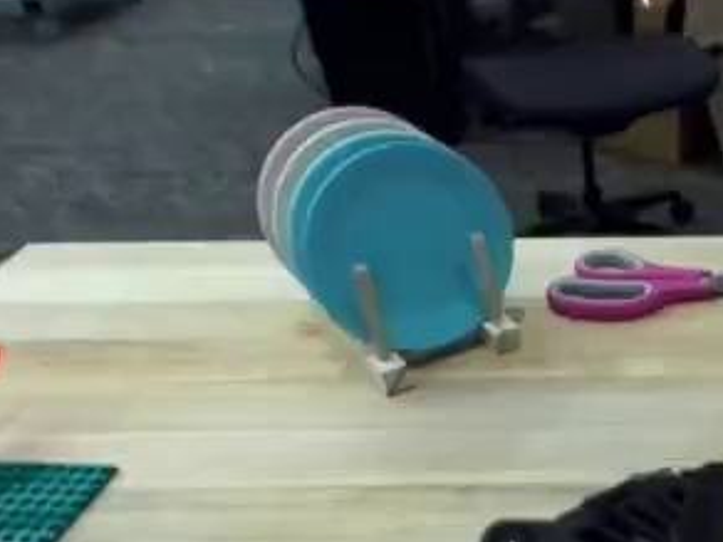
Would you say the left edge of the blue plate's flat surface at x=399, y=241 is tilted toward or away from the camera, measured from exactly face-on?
Toward
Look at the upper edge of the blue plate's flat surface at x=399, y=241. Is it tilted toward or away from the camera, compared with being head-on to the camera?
Toward
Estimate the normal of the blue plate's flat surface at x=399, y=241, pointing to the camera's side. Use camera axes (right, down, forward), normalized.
x=0.31, y=0.20, z=-0.93
